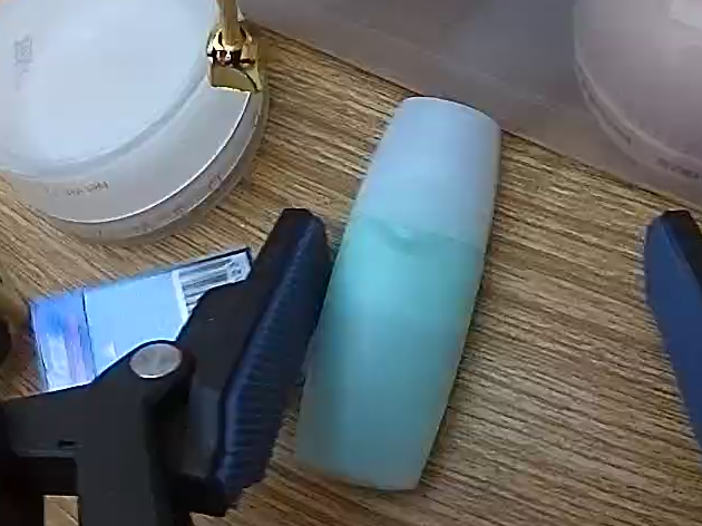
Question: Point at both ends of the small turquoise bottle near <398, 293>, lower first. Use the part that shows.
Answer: <352, 483> and <446, 101>

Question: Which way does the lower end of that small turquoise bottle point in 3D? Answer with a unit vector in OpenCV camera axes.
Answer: (-0.27, 0.94, -0.23)

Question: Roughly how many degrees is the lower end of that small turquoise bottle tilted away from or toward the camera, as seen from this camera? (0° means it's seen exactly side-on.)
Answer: 13° toward.

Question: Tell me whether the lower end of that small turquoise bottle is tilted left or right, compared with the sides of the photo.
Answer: Left.

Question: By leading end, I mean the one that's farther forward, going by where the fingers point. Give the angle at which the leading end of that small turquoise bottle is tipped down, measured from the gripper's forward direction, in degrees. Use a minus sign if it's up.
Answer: -42

